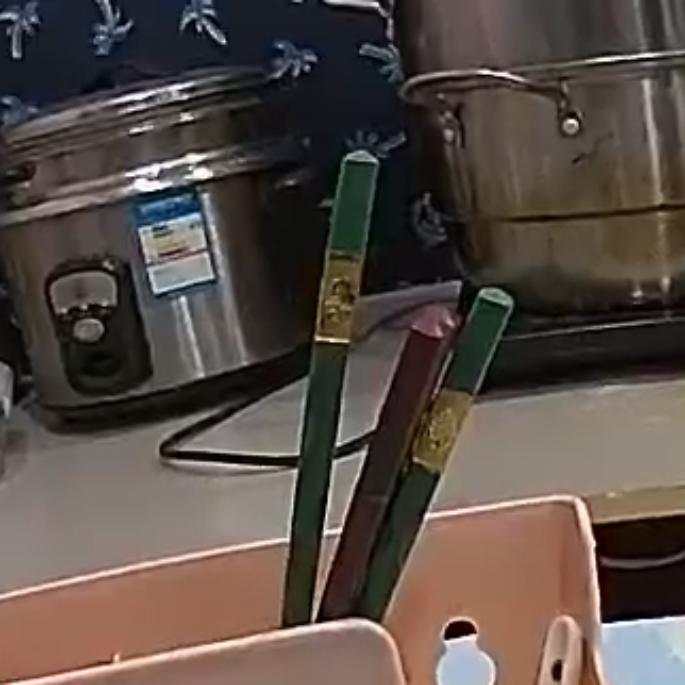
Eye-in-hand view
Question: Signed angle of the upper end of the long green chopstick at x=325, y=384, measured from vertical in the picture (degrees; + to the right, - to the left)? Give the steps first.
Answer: Ends: upper x=361, y=147; lower x=295, y=625
Result: 8

